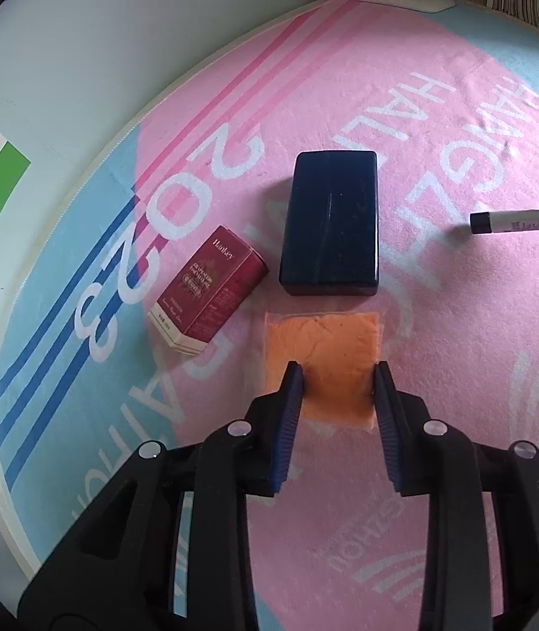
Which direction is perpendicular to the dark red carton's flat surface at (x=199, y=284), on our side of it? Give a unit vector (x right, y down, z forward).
[-0.29, -0.23, -0.93]
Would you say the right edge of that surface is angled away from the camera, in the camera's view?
No
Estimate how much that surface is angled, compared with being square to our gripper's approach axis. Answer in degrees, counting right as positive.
-6
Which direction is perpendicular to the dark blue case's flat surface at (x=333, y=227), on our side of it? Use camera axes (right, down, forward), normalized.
[-0.29, -0.23, -0.93]
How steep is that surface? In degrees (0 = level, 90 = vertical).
2°
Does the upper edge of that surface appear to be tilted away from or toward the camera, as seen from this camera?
Away
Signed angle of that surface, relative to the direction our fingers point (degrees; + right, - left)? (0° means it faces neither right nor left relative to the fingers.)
-6
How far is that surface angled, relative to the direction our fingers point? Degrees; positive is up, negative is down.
31
